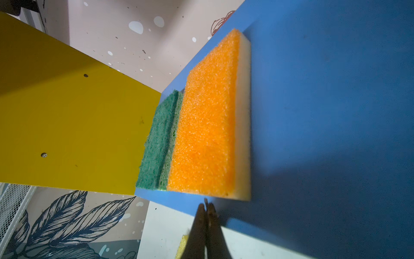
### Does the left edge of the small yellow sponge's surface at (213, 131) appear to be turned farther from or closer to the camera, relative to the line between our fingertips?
farther from the camera

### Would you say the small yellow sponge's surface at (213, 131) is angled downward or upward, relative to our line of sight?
upward

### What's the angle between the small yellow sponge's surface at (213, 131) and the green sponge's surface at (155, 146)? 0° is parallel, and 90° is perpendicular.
1°

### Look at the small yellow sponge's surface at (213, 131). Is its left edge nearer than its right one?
nope

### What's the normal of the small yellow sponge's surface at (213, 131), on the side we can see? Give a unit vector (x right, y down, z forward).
x=-0.76, y=-0.31, z=-0.57

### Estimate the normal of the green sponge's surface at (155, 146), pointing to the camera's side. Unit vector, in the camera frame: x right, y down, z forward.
x=-0.76, y=-0.32, z=-0.57

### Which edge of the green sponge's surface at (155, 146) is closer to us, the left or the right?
the right edge

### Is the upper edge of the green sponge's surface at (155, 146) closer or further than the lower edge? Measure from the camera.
further

